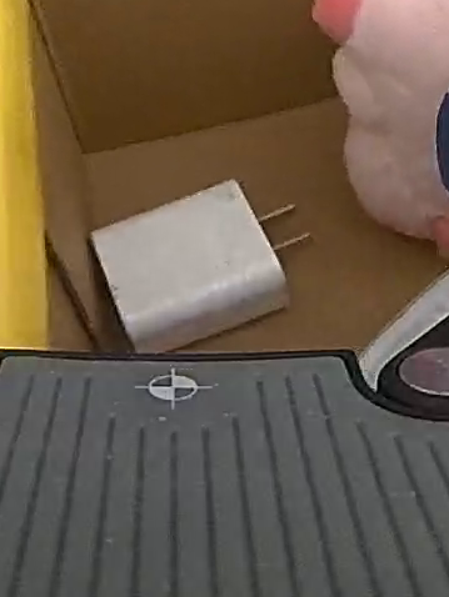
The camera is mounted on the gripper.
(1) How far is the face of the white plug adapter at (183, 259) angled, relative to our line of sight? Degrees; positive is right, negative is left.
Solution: -9
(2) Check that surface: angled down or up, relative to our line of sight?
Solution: Up
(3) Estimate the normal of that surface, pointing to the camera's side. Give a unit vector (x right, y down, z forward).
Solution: x=-0.10, y=-0.43, z=-0.90
